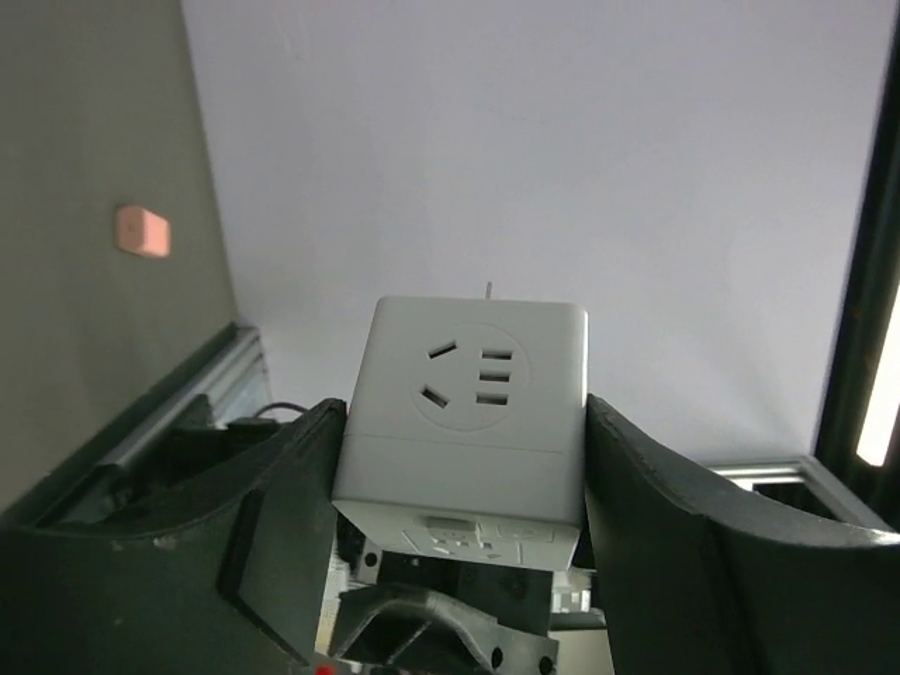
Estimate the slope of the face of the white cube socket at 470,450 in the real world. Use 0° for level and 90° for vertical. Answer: 85 degrees
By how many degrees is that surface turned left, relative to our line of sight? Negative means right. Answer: 6
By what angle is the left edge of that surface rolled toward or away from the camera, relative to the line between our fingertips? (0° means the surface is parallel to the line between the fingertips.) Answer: away from the camera by 6 degrees
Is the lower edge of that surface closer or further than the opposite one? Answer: closer
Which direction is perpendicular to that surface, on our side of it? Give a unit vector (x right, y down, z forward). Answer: (-0.13, -0.56, -0.82)
